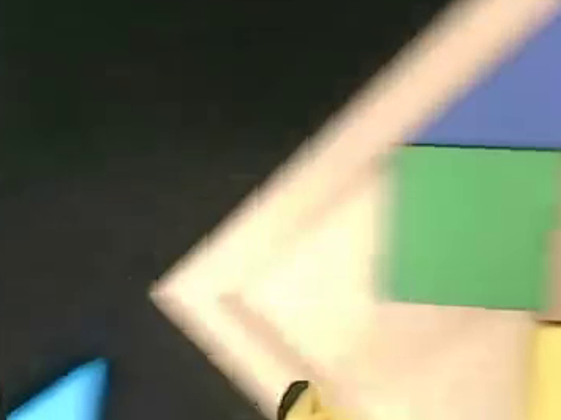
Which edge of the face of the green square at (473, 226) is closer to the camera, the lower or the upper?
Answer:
upper
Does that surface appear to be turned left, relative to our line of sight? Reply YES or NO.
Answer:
NO
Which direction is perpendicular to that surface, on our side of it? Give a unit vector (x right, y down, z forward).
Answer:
(0.16, 0.13, -0.98)
